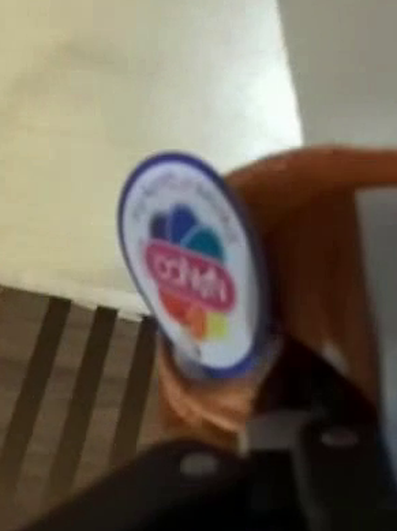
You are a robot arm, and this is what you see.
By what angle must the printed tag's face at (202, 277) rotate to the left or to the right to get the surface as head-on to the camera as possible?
turn it 41° right
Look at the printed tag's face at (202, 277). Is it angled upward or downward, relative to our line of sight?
down
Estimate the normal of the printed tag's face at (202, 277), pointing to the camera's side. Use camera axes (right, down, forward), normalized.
[-0.63, 0.26, -0.73]
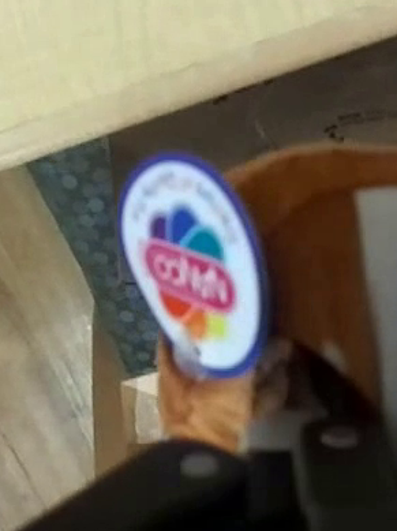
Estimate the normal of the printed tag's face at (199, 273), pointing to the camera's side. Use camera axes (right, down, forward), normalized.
[-0.73, 0.21, -0.66]
